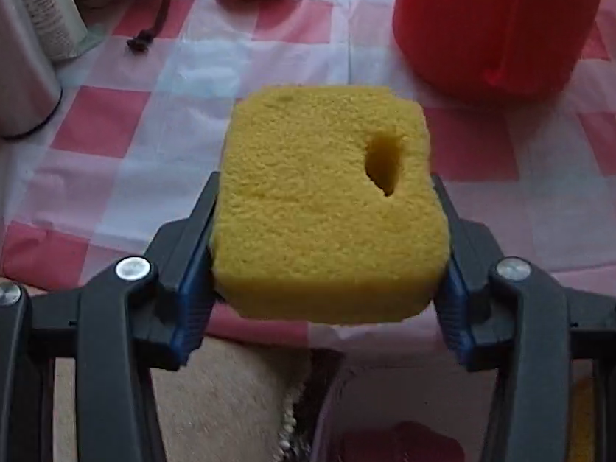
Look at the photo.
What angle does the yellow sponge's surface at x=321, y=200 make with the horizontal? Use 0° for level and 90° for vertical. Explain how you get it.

Normal (right, down, forward): (-0.02, -0.55, -0.84)
Up: (-0.01, -0.46, -0.89)
Result: 6°.

